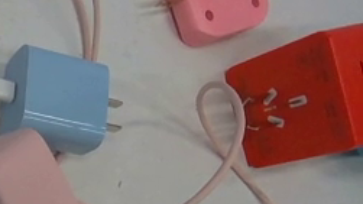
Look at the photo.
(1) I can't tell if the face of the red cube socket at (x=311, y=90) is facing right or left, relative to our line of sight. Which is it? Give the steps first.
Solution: Normal (right, down, forward): (-0.69, 0.15, -0.71)
Result: left
